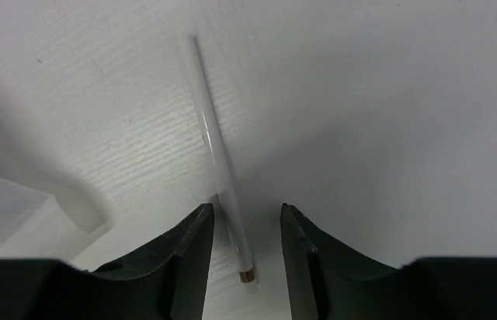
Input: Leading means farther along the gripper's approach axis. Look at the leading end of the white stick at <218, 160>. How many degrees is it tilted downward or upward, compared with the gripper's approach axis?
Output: 50 degrees upward
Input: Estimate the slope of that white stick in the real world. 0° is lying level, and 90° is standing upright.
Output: 1 degree
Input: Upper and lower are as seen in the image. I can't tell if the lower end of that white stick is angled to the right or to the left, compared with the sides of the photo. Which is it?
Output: To the right
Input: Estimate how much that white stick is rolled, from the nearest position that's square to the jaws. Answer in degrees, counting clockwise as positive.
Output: -18
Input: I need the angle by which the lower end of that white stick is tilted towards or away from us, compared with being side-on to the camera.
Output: 7 degrees away from us
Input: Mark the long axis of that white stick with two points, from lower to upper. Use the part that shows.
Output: <250, 281> and <184, 35>
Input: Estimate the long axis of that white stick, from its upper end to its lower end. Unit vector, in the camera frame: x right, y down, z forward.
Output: x=0.25, y=0.96, z=0.13
